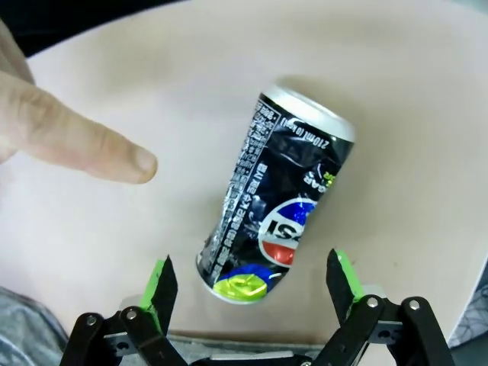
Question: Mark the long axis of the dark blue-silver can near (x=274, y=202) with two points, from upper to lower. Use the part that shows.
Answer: (x=320, y=103) and (x=224, y=301)

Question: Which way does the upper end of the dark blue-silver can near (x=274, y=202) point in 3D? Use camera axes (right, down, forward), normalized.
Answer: (0.36, -0.86, -0.35)

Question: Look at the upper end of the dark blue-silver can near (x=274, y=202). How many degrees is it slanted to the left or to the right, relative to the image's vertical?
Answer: Right by 26 degrees.

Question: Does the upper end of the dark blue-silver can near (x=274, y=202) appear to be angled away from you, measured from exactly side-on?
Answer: No.

